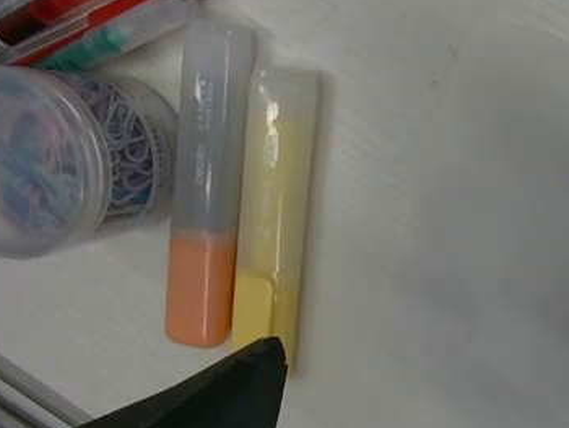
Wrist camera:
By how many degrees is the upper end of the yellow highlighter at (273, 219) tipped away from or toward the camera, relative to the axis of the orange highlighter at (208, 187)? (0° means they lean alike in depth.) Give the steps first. Ends: upper (288, 66); lower (258, 370)
Axis, lower to upper (right, down, forward): (0.11, -0.99, -0.09)
Other ends: upper (220, 22); lower (198, 347)
Other axis, lower to upper: (0.08, -1.00, -0.04)
Result: Toward by 3 degrees.
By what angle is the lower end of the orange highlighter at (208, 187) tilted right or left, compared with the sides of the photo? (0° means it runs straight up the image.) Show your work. Ends: lower (198, 347); upper (220, 22)
Result: Left by 4 degrees.
